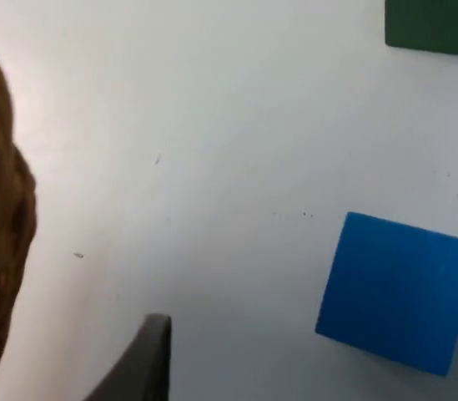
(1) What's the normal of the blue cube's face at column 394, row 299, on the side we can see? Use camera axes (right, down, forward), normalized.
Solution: x=-0.26, y=-0.26, z=-0.93
